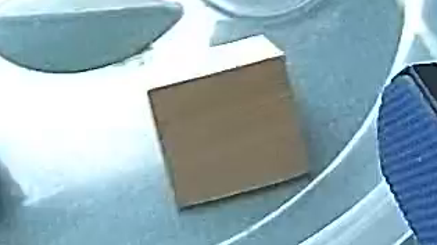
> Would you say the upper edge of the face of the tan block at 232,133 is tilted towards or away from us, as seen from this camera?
Towards us.
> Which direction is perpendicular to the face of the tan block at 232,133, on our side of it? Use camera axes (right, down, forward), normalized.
[0.11, 0.23, -0.97]
